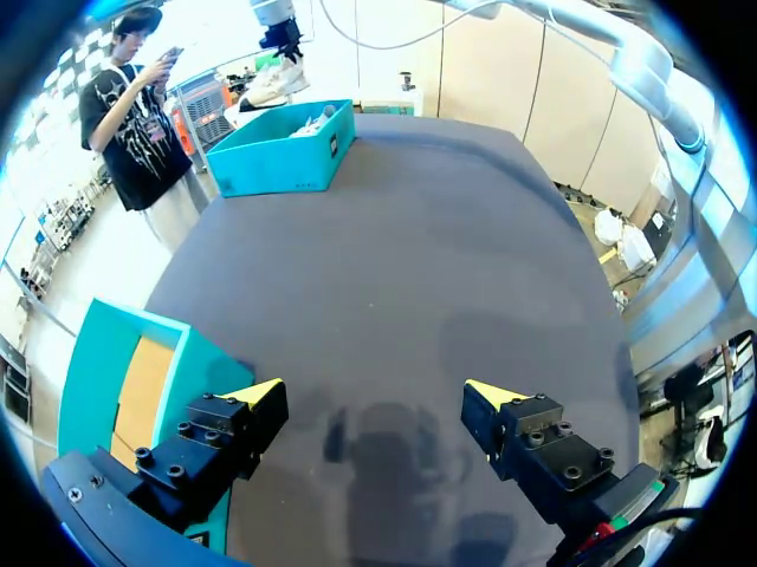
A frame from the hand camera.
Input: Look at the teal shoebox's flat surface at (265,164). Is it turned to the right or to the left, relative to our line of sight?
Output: Left
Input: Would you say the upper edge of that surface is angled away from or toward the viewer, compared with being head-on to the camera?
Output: Toward
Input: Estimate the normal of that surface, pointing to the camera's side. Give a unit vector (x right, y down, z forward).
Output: [-0.10, 0.82, -0.56]
